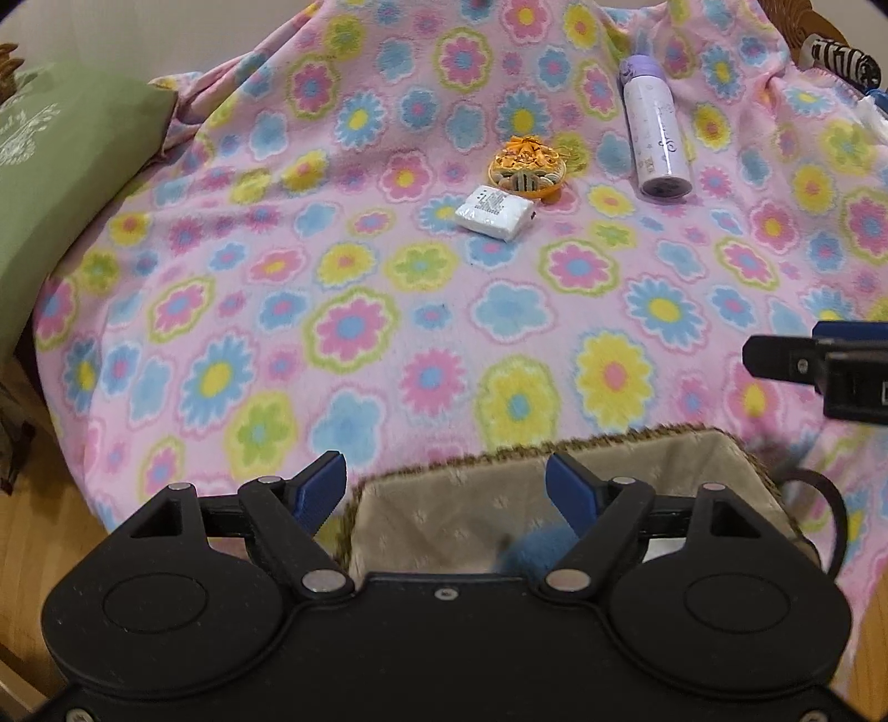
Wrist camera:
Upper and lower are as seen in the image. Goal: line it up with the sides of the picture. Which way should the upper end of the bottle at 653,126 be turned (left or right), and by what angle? turn it right by 11°
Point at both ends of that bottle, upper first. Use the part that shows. 636,55 and 665,198
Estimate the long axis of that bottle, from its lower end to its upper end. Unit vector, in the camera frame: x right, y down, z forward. (0.03, -1.00, 0.01)
